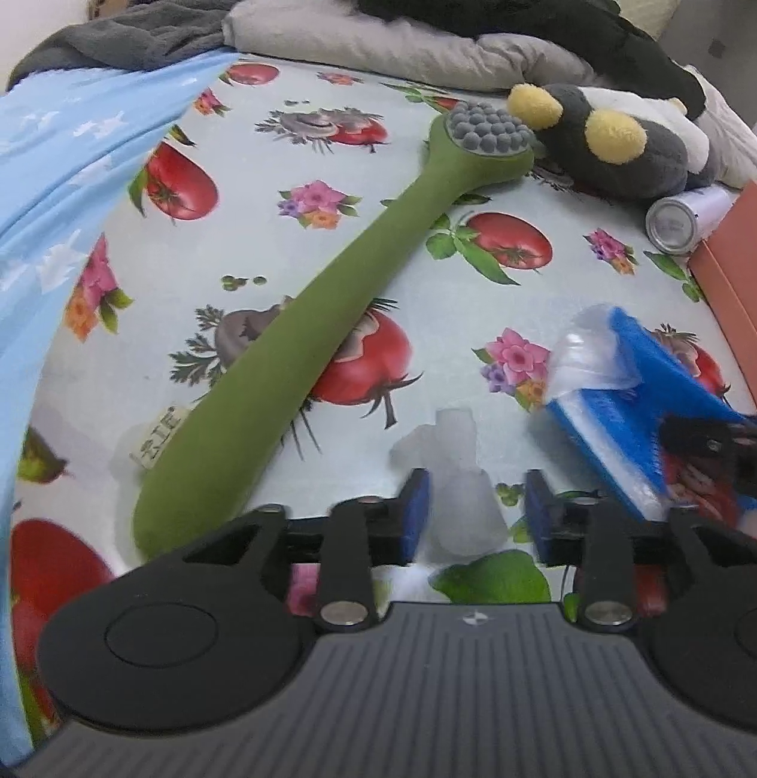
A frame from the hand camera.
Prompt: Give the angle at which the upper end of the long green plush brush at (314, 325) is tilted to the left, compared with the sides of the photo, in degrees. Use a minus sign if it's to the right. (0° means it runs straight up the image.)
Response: -39

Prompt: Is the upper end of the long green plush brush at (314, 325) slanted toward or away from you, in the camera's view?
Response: away

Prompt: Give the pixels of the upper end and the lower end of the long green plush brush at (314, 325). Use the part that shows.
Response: (514, 116) and (152, 561)

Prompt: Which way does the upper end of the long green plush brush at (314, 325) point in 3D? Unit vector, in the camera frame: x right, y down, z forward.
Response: x=0.42, y=-0.71, z=0.56

